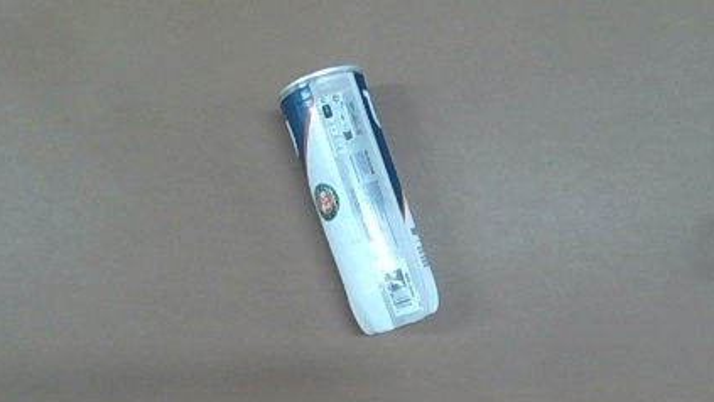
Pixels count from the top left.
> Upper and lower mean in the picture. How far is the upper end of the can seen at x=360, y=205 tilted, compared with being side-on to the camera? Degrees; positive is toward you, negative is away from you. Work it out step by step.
Ends: upper x=310, y=74; lower x=405, y=325
Axis, lower to upper (right, down, forward): x=-0.35, y=-0.93, z=0.13
Result: -7
